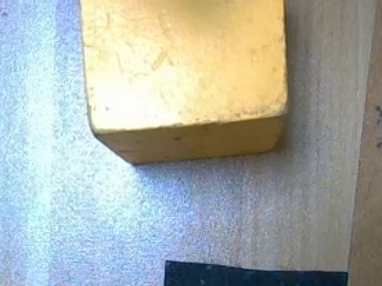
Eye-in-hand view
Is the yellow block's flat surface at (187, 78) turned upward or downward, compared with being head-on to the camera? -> Upward
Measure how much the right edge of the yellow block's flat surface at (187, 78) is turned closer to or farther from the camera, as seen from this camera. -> 6° closer to the camera
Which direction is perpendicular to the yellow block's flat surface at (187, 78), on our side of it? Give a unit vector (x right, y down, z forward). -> [-0.10, -0.18, -0.98]
